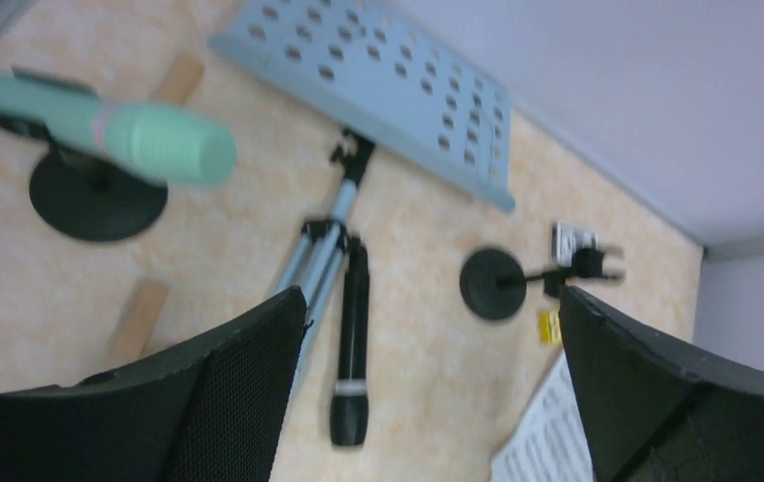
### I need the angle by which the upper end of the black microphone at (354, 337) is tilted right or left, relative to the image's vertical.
3 degrees right

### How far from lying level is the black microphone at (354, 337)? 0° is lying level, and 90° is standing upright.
5 degrees

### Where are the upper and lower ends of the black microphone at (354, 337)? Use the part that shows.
(359, 237) and (349, 446)

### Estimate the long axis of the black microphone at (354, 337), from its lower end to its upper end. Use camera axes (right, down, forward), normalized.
x=0.03, y=-0.95, z=0.30

